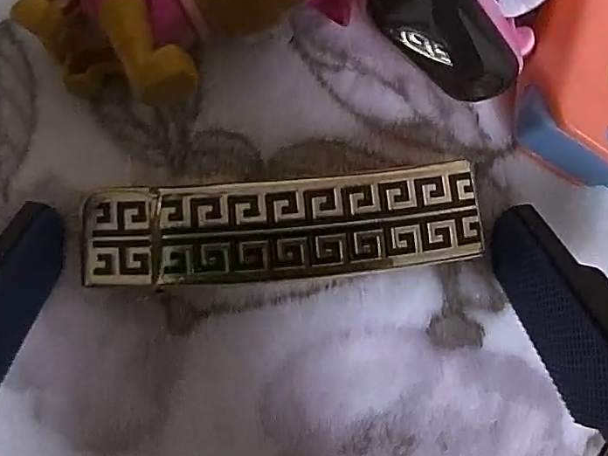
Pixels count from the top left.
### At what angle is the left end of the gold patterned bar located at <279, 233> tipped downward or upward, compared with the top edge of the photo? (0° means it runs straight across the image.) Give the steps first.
Ends: left <77, 243>; right <479, 206>
Result: downward by 5°

